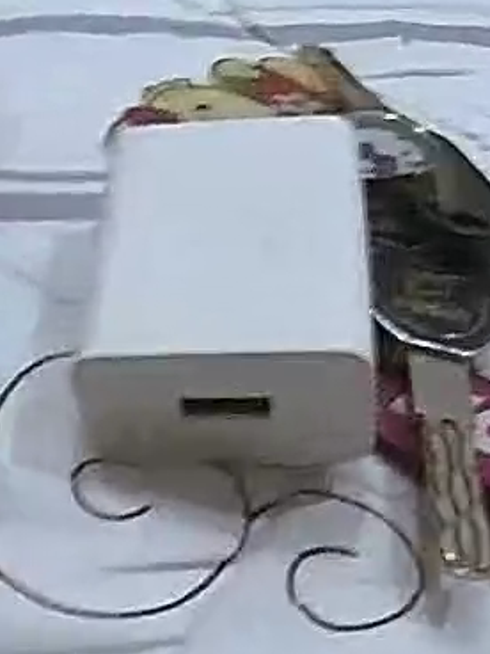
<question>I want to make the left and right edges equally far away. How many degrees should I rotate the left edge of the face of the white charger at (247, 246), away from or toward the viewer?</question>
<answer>turn it 5 deg toward the viewer</answer>
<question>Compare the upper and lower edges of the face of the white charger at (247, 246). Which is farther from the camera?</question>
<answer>the upper edge</answer>
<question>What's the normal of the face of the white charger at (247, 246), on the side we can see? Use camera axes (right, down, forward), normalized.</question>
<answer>[-0.05, -0.67, -0.74]</answer>
